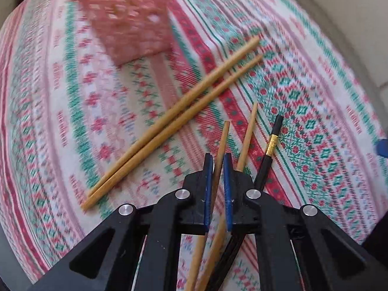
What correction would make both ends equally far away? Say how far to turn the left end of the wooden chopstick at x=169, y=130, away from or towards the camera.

turn it away from the camera by 3°

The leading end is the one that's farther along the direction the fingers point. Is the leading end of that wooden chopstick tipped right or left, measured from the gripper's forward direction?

right

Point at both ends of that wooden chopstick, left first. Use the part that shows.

x=83, y=209 and x=262, y=55

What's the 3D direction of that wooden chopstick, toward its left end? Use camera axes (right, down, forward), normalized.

x=-0.74, y=0.66, z=-0.08

